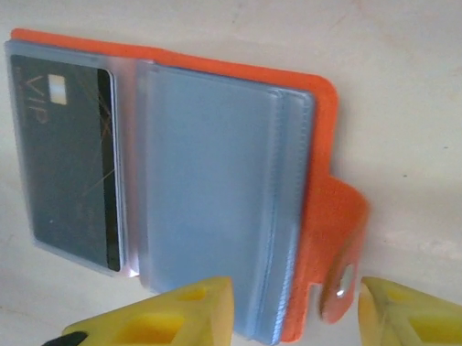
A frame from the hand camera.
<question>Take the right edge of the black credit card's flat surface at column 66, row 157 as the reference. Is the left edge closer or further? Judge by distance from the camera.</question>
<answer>Further.</answer>
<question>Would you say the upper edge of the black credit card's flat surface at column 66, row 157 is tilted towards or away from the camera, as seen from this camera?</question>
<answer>Towards.</answer>
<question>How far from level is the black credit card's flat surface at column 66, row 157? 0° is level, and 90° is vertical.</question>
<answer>1°.</answer>
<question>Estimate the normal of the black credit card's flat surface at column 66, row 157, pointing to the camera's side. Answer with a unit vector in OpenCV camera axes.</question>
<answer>[-0.49, 0.29, -0.82]</answer>
